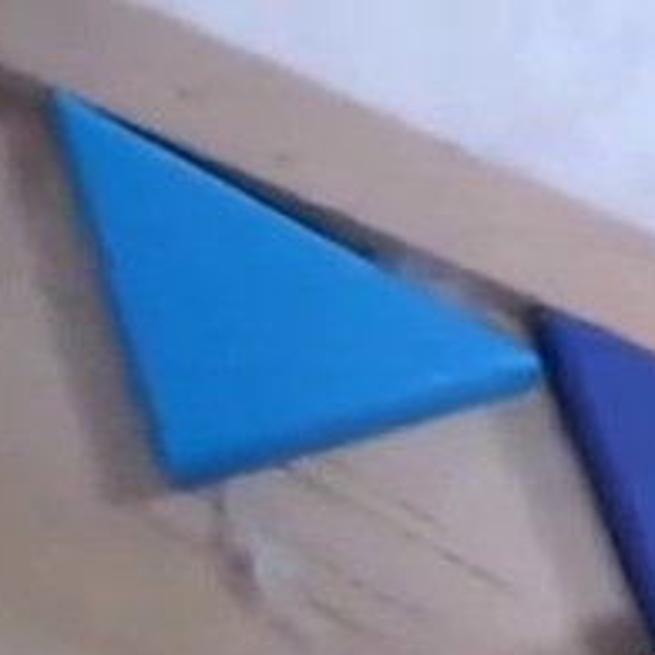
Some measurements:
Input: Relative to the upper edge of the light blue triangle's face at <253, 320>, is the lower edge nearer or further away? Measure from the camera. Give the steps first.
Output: Normal (right, down, forward): (-0.07, -0.29, -0.96)
Result: nearer
